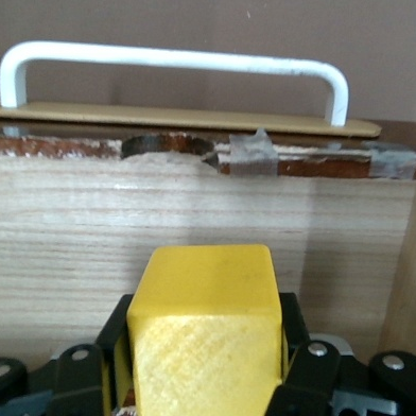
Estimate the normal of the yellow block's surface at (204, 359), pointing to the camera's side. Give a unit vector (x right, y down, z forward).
[-0.04, 0.27, -0.96]
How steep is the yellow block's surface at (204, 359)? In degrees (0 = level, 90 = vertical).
11 degrees
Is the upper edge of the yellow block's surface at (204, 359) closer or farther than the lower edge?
closer
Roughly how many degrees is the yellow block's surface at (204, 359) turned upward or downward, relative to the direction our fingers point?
down by 3 degrees
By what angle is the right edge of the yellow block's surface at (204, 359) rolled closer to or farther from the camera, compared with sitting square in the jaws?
farther by 1 degree
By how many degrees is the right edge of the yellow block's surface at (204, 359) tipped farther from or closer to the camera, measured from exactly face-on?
closer by 3 degrees
